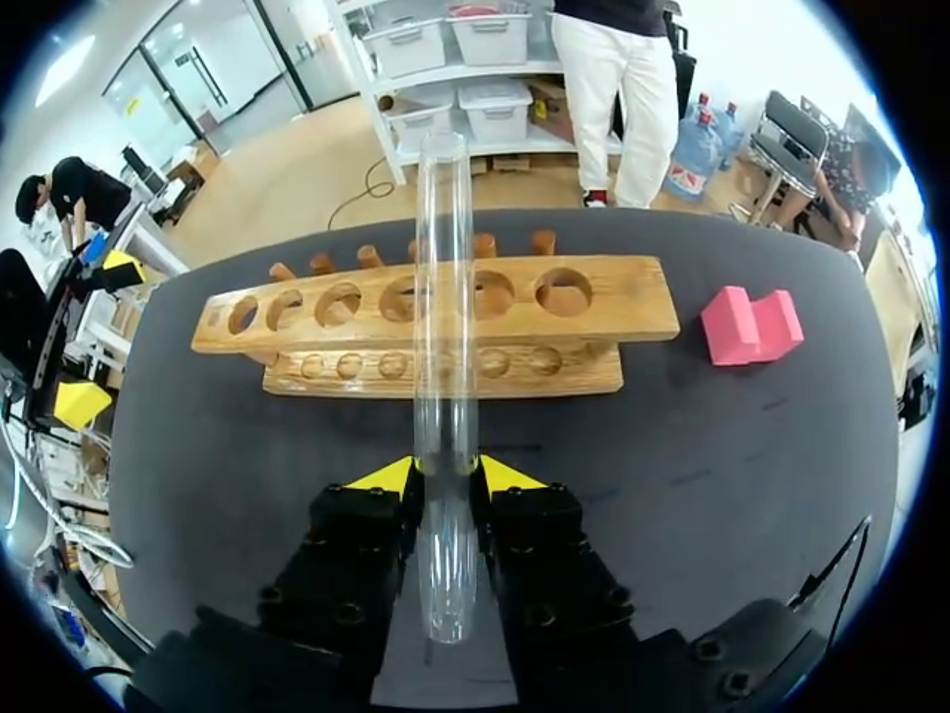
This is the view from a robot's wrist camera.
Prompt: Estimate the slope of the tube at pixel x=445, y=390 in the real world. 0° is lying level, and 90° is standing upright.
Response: 16°

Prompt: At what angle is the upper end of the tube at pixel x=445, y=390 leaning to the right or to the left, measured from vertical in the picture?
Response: 0°

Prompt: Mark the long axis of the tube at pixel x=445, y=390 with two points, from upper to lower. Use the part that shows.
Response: x=448, y=132 and x=448, y=643

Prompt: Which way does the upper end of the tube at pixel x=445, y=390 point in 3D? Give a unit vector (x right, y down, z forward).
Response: [-0.01, -1.00, 0.09]

